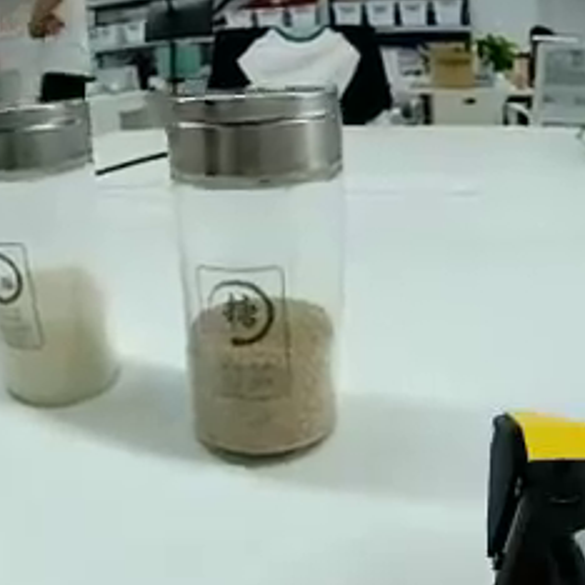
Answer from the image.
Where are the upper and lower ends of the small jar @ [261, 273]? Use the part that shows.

[254, 90] and [263, 456]

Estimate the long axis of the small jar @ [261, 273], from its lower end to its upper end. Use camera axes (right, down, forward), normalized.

(-0.01, -0.91, -0.42)

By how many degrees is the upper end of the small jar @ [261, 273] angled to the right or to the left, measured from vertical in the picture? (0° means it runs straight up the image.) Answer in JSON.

{"direction": "left", "degrees": 2}

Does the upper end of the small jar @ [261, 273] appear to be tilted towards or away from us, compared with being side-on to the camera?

towards

